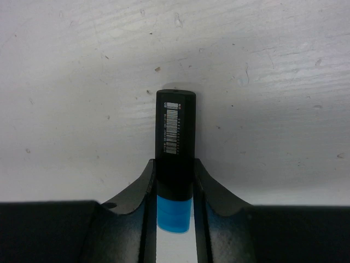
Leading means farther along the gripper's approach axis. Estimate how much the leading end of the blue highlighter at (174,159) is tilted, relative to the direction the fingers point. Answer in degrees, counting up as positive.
60

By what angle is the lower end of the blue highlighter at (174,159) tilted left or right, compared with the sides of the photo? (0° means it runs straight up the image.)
left by 1 degree

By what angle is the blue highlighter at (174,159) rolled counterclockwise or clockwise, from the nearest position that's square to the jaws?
clockwise by 2 degrees

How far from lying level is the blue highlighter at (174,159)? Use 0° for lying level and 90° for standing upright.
4 degrees

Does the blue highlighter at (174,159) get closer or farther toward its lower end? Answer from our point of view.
farther

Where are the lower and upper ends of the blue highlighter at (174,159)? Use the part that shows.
(173,233) and (176,89)

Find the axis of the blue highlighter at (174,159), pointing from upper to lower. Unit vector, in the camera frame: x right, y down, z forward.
[-0.02, 0.94, 0.33]

